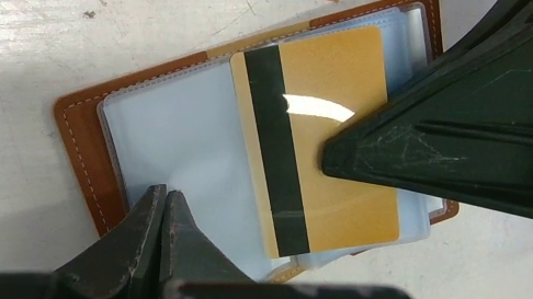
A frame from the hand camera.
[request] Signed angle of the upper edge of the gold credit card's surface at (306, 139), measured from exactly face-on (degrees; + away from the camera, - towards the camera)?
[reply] -9
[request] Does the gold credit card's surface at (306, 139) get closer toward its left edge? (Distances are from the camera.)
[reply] yes
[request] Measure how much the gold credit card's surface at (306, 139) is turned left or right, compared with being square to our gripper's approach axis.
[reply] 4 deg left
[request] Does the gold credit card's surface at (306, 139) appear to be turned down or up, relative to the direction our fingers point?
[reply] up
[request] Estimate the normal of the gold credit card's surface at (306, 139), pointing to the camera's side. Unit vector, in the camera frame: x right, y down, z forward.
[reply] [0.13, 0.17, -0.98]
